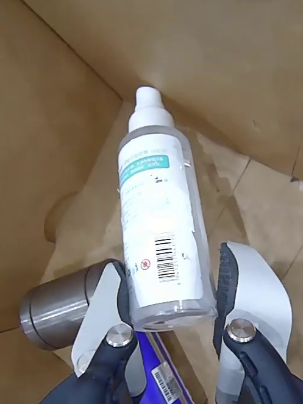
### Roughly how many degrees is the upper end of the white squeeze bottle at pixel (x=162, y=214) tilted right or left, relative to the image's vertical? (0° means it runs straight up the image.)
6 deg left

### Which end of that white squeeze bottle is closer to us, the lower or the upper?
The lower end

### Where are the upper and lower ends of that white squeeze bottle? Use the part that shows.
(x=147, y=86) and (x=174, y=328)

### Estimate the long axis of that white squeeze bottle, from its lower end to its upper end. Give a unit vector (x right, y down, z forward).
[-0.06, -0.82, 0.57]

